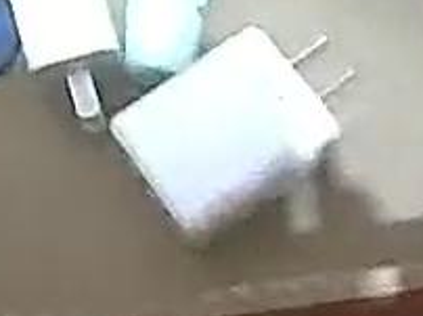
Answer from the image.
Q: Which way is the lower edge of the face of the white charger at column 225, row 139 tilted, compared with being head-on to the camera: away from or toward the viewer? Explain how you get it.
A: Normal (right, down, forward): [-0.06, -0.22, -0.97]
Result: Toward
